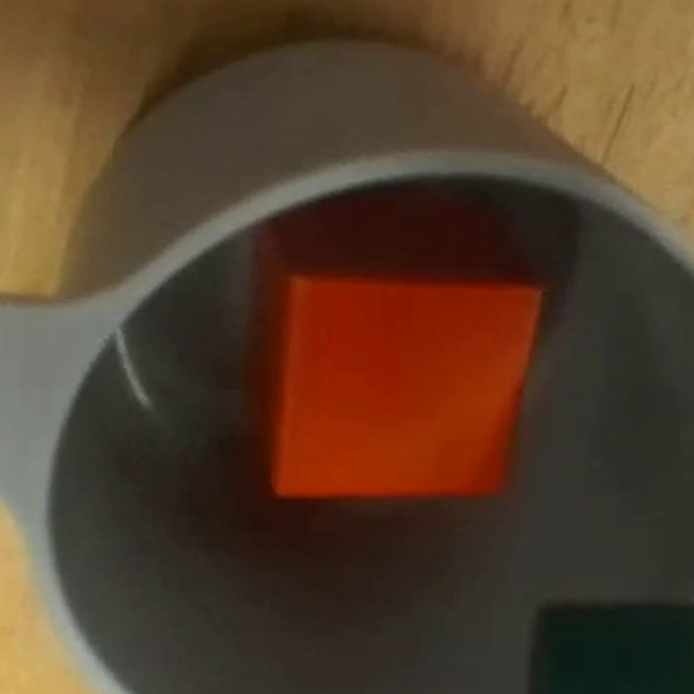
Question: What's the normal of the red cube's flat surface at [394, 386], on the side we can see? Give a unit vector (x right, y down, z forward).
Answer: [0.14, 0.45, -0.88]

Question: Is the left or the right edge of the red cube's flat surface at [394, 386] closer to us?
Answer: the left edge

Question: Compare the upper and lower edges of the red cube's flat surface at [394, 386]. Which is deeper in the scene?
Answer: the lower edge

